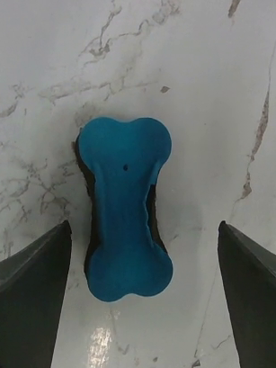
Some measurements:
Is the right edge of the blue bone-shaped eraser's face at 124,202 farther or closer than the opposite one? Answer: farther
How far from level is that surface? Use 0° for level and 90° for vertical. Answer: 2 degrees
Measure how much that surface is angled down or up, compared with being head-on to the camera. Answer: down by 5 degrees
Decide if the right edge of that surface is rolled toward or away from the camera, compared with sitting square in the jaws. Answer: away from the camera
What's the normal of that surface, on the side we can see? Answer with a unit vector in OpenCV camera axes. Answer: x=0.22, y=0.03, z=-0.97
